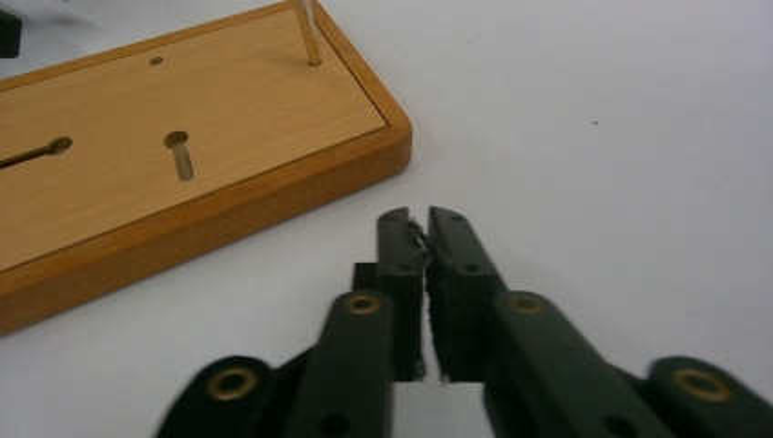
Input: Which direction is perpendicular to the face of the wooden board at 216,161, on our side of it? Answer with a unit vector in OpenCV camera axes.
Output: [-0.02, -0.54, -0.84]
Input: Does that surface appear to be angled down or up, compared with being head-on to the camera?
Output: up
